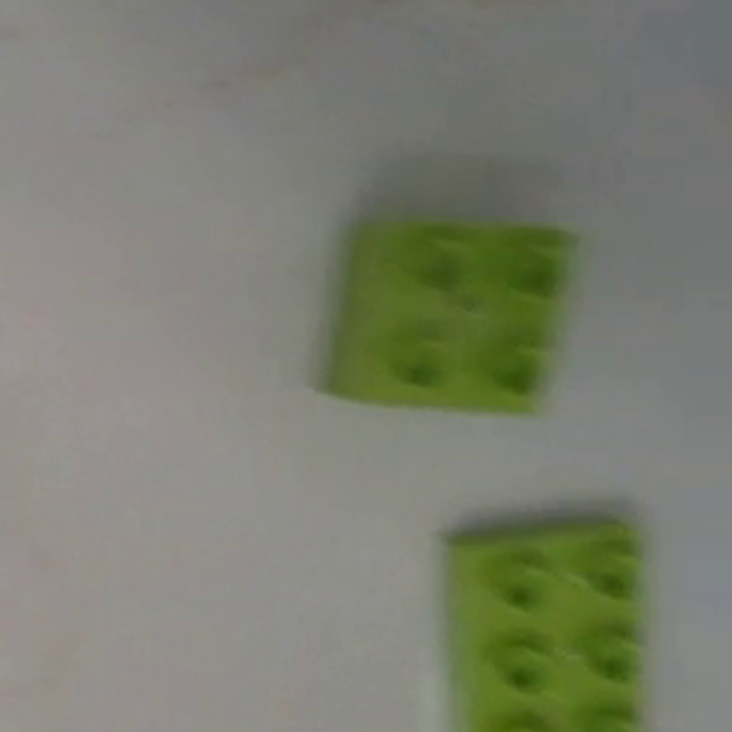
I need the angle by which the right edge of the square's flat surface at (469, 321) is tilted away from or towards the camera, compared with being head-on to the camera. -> 25° away from the camera.
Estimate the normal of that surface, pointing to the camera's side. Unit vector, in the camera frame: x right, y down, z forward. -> x=0.36, y=0.06, z=-0.93
